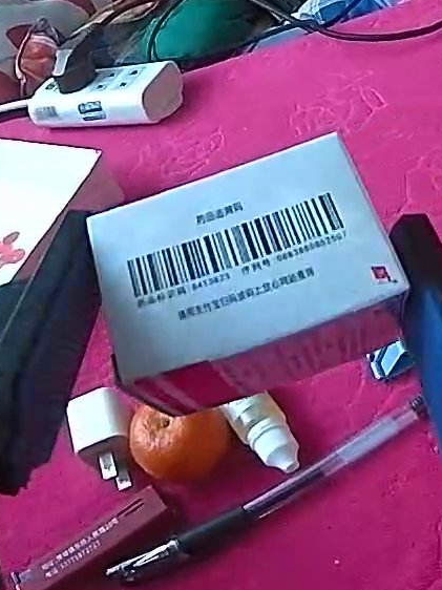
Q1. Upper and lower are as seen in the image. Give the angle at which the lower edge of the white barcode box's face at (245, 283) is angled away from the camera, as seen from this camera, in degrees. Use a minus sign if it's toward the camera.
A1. -19

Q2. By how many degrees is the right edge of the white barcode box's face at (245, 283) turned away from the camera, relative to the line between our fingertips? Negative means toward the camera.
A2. -10

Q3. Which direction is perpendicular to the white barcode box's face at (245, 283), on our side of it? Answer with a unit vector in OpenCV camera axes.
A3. x=-0.20, y=-0.31, z=-0.93

